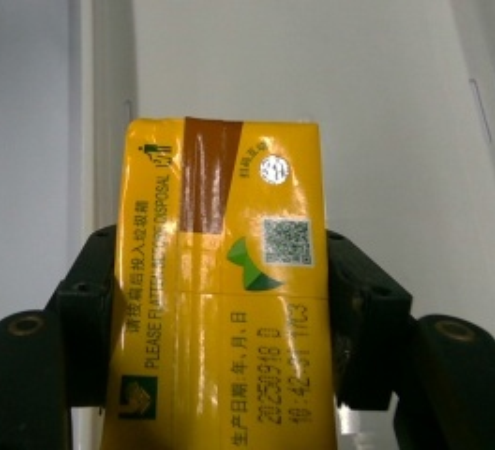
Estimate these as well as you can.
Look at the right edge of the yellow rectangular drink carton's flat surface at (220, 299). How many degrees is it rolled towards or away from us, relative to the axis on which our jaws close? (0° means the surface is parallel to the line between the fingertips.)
towards by 2°
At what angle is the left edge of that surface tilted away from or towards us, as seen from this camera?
towards by 5°
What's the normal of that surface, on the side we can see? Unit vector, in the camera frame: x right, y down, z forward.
x=0.14, y=-0.28, z=-0.95
